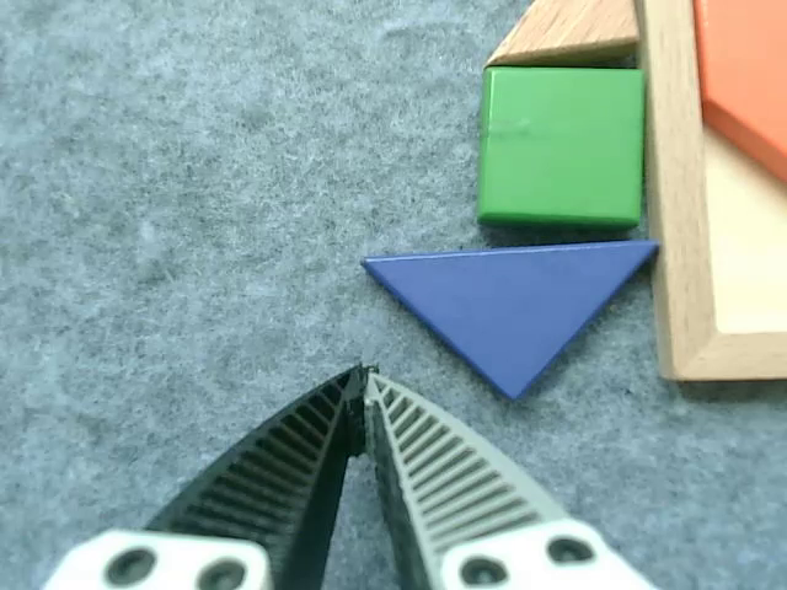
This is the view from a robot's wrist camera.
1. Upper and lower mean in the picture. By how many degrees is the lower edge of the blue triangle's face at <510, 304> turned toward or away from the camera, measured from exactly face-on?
Toward by 2°
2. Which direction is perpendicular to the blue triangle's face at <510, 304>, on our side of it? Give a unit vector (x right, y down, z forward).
(-0.09, -0.06, -0.99)
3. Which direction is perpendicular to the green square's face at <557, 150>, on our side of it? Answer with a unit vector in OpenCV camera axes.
(-0.08, -0.05, -1.00)
